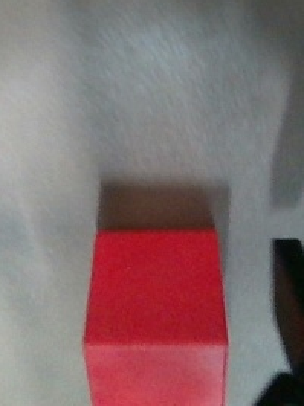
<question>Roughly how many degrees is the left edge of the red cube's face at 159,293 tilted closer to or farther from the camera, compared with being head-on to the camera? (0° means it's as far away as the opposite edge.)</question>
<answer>Farther from the camera by 2°.</answer>
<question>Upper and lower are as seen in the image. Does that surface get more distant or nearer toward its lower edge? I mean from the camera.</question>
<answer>Nearer.</answer>
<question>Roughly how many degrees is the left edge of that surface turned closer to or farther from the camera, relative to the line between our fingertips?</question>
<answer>Farther from the camera by 1°.</answer>
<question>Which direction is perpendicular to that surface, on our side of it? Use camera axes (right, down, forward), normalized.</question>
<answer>(-0.03, -0.71, -0.71)</answer>
